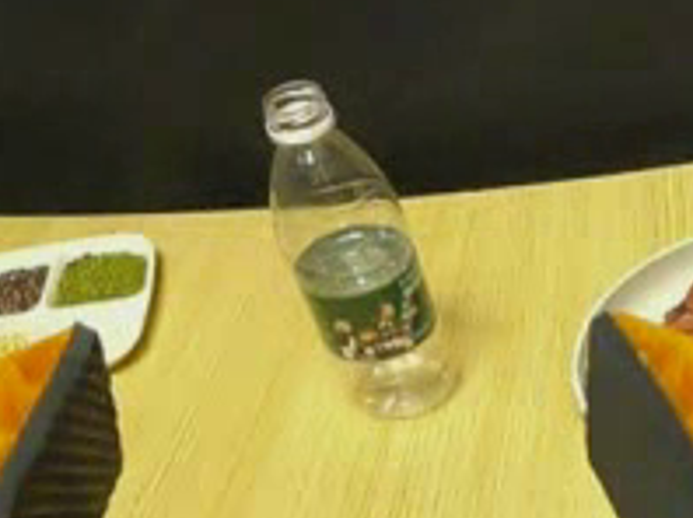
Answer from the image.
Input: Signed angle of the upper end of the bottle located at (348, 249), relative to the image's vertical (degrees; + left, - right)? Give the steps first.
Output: Ends: upper (282, 84); lower (417, 413)
Result: 22
